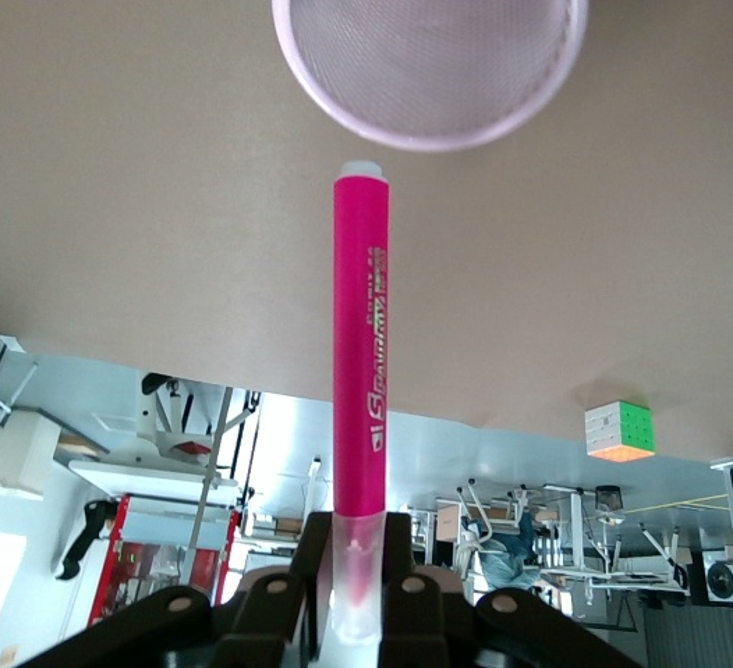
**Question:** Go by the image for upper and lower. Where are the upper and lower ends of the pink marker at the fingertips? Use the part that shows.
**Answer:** (363, 162) and (356, 643)

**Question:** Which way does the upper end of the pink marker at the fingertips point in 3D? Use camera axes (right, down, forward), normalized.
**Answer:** [0.01, -1.00, -0.03]

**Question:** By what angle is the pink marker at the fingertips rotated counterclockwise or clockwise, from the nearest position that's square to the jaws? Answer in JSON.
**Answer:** {"direction": "CW", "degrees": 2}

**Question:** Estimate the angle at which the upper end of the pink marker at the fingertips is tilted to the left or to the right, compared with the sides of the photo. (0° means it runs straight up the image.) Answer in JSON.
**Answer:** {"direction": "right", "degrees": 1}

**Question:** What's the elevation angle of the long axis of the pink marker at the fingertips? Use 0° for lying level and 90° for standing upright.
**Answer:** 63 degrees

